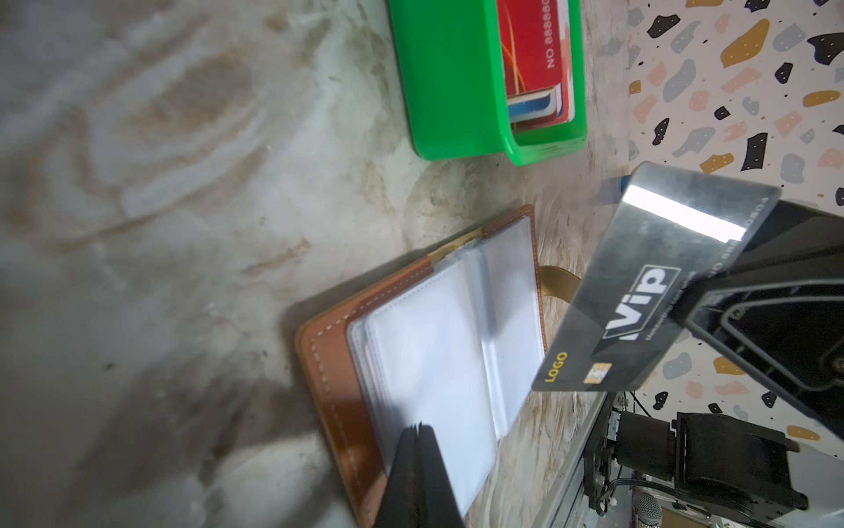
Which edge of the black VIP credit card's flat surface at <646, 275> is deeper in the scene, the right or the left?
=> right
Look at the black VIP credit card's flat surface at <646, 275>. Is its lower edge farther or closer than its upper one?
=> farther
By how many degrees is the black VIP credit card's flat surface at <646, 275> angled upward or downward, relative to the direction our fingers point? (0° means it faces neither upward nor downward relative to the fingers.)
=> 5° down
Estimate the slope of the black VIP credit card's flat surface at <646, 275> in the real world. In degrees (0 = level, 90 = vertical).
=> 50°
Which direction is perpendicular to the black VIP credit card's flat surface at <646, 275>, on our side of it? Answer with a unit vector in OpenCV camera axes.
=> x=0.09, y=0.48, z=-0.87
